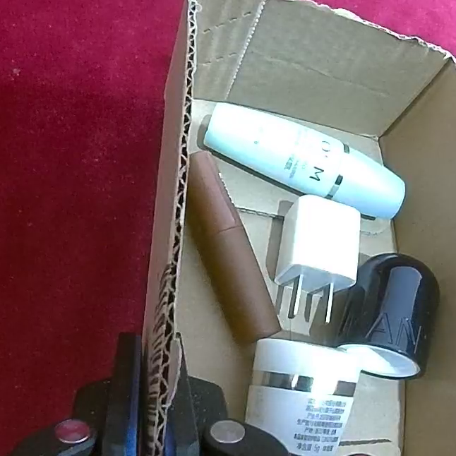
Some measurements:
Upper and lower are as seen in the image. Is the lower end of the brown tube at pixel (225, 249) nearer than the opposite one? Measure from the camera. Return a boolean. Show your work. Ends: lower (257, 345); upper (191, 154)
Axis, upper to lower (right, down, forward): [0.33, 0.93, -0.19]
Result: True
